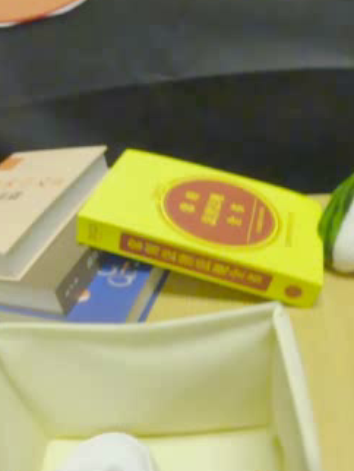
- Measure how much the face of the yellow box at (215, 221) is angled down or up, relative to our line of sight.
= Up by 48°
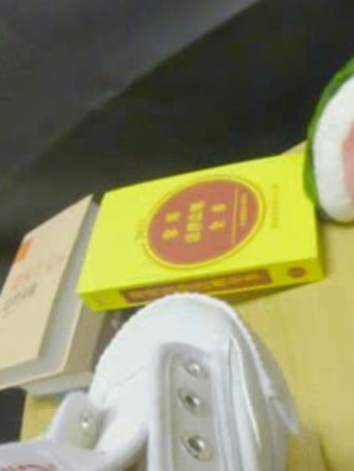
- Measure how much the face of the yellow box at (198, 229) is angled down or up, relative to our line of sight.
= Up by 39°
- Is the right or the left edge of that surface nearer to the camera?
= Right
